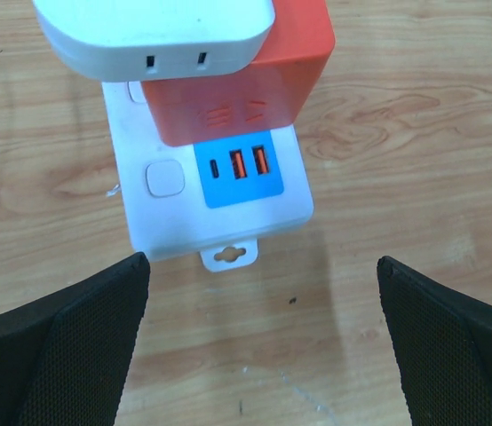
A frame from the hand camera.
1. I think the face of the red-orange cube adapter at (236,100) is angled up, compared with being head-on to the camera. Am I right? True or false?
false
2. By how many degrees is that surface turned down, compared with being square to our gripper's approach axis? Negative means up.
34
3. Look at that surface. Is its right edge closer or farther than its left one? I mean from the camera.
farther
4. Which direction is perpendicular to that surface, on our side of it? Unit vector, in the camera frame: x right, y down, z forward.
(0.22, 0.97, -0.13)
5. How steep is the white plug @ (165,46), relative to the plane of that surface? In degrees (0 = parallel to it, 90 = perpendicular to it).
2°
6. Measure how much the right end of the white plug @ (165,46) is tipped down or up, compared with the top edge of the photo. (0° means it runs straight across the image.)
up by 1°
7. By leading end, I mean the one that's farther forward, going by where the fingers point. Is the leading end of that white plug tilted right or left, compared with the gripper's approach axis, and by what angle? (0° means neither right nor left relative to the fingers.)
right by 70°
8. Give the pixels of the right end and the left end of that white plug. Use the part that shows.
(274,44) and (43,49)
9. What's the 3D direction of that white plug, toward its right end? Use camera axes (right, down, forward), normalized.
(0.95, -0.15, 0.27)
